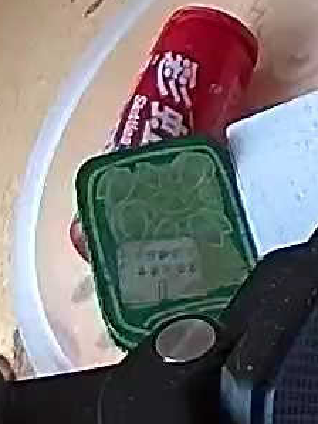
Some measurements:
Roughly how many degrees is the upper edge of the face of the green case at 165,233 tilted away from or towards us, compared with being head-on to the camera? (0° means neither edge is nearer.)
30° away
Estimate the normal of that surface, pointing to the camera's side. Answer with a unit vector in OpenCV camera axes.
x=-0.19, y=-0.52, z=-0.84
